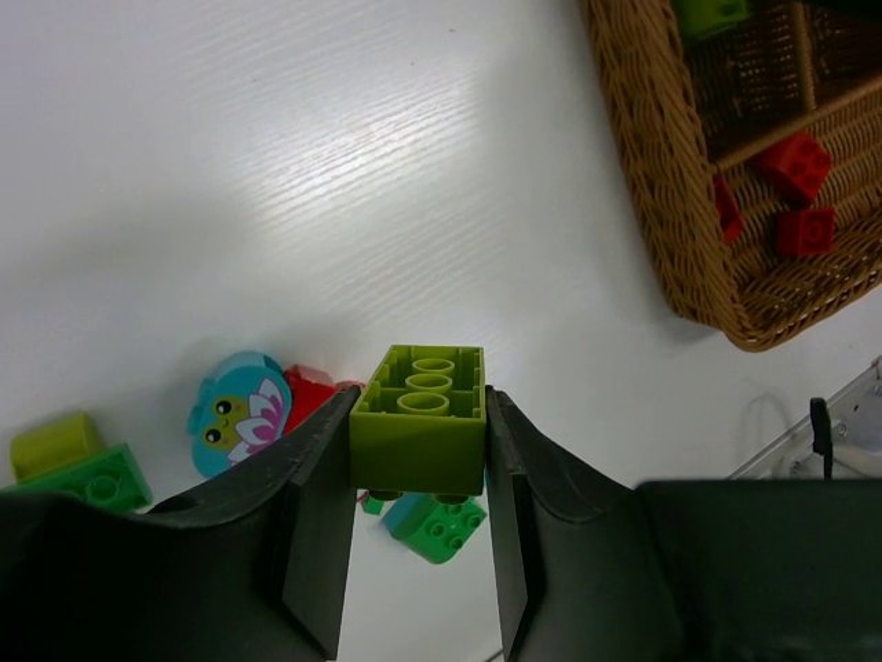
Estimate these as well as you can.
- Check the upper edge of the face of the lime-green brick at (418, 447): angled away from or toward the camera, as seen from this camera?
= Toward.
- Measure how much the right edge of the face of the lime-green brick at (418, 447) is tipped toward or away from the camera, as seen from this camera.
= Toward by 7 degrees.
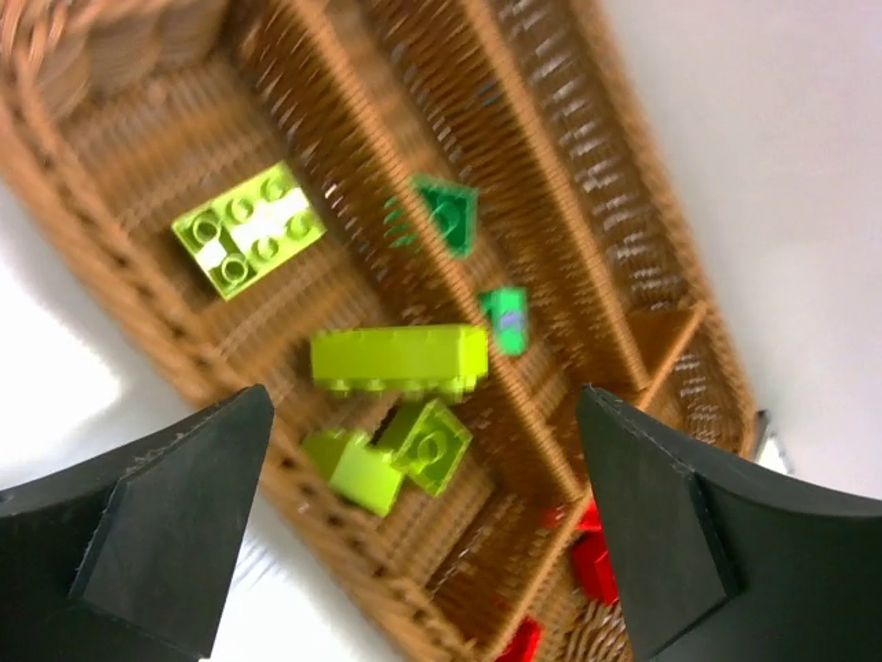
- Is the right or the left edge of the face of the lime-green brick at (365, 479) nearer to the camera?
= Left.
